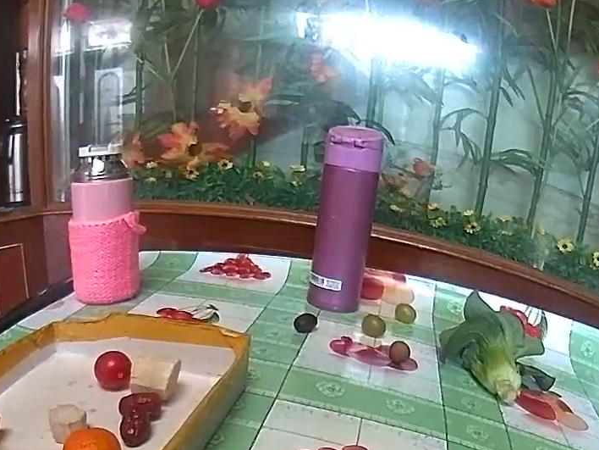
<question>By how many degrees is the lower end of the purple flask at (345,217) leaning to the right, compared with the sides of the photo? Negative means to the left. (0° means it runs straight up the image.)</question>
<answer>-8</answer>
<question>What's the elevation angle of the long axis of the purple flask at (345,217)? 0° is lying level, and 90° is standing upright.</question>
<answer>90°</answer>
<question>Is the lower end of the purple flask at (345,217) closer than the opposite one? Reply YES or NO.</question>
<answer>NO</answer>
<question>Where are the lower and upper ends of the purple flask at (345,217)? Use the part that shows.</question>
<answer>(331,312) and (356,124)</answer>
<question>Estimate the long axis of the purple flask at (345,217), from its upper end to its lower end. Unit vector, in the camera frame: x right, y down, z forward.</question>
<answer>x=-0.11, y=0.98, z=0.17</answer>
